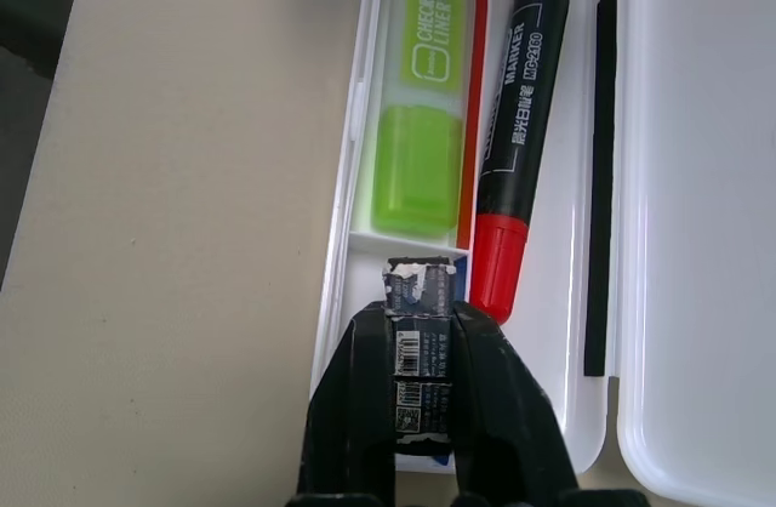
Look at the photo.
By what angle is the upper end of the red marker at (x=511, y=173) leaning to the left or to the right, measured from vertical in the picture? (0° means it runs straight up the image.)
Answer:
Right by 9°.
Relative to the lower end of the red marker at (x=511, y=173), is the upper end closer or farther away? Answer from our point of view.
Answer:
Farther away.
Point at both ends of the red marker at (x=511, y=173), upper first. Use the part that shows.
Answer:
(x=537, y=0) and (x=488, y=321)
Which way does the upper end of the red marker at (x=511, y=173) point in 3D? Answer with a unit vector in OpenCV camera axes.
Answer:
x=0.19, y=-0.95, z=0.24
